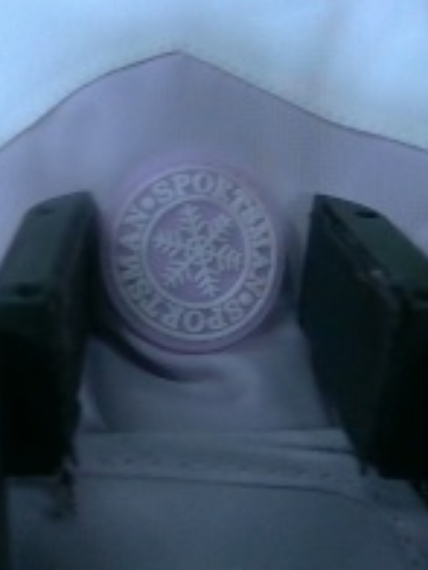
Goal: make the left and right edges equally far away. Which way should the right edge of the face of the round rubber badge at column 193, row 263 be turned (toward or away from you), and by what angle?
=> turn it toward me by 6 degrees
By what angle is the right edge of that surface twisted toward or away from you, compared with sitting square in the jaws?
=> 0 degrees
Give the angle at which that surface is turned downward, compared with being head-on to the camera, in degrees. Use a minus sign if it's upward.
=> -5
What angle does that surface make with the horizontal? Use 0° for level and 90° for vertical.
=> 17 degrees
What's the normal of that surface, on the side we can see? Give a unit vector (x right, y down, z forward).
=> (0.13, -0.05, -0.99)
